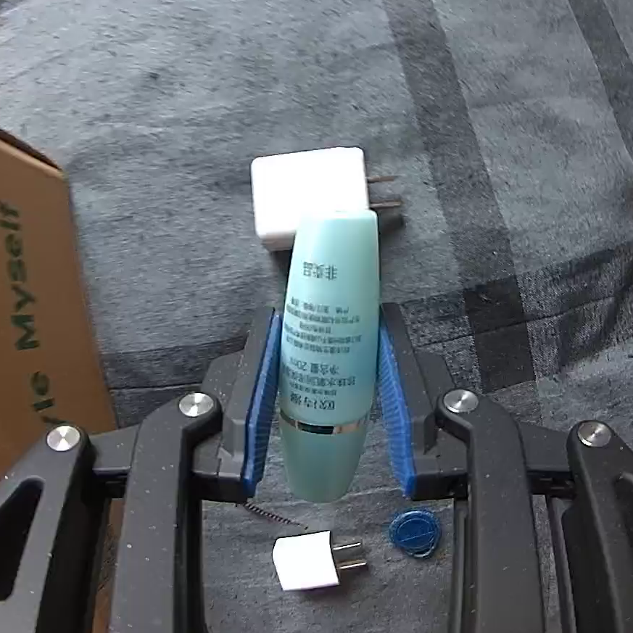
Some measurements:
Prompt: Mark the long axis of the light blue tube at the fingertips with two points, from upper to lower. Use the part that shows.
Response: column 338, row 209 and column 319, row 501

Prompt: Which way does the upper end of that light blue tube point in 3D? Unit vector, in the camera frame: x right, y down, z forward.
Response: x=0.06, y=-0.98, z=-0.21

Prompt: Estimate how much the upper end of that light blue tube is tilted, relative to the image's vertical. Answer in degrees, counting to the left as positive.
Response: -4

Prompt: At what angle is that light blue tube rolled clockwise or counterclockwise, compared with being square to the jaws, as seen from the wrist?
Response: 4° CW

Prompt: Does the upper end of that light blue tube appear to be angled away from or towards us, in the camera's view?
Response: towards

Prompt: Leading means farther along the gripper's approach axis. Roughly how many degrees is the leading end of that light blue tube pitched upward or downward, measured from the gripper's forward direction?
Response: 73° up

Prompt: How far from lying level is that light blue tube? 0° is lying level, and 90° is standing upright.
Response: 6°

